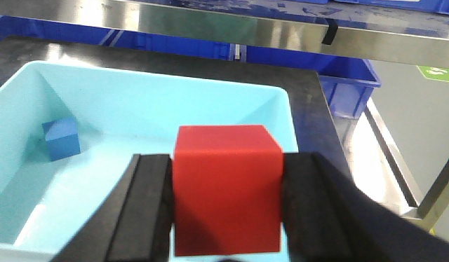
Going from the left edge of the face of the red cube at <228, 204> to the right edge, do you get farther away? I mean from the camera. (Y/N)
Y
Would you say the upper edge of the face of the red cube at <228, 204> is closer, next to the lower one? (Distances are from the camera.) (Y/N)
Y
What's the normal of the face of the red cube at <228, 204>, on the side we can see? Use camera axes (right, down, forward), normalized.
(0.13, 0.38, -0.91)
